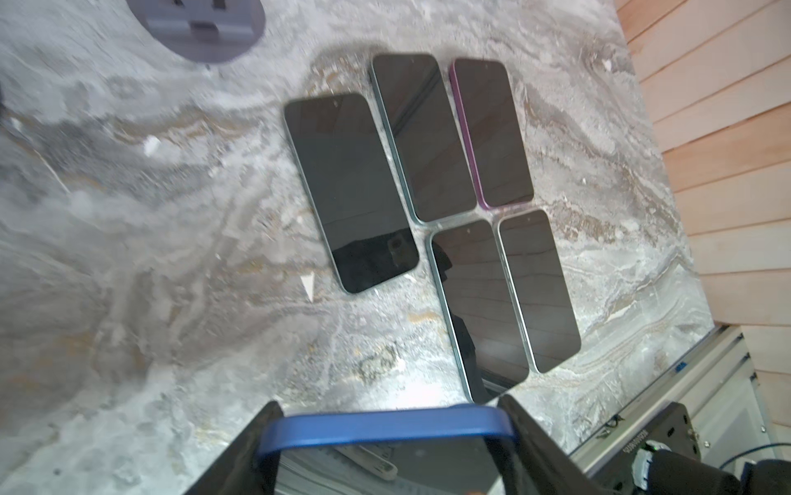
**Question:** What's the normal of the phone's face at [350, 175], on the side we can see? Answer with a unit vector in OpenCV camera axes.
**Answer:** [0.45, -0.10, -0.89]

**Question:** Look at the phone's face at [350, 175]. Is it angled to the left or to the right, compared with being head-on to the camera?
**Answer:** Right

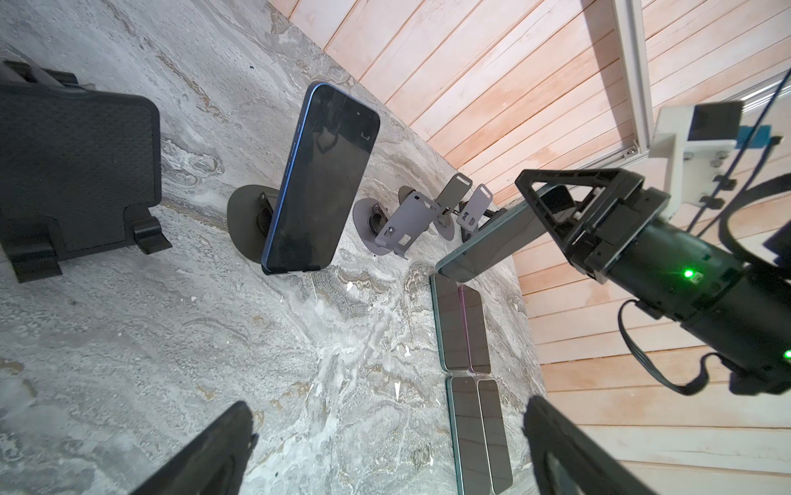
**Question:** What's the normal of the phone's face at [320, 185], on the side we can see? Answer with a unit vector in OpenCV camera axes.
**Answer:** [0.66, 0.52, -0.55]

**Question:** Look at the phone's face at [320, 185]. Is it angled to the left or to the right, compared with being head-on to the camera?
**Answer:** Right

